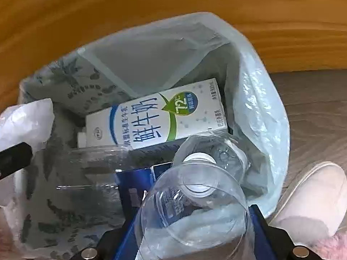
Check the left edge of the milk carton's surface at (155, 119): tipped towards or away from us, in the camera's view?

Away.

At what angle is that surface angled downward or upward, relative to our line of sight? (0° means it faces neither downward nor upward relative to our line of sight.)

18 degrees up.

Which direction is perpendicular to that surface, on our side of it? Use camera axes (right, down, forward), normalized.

[-0.26, -0.26, -0.93]

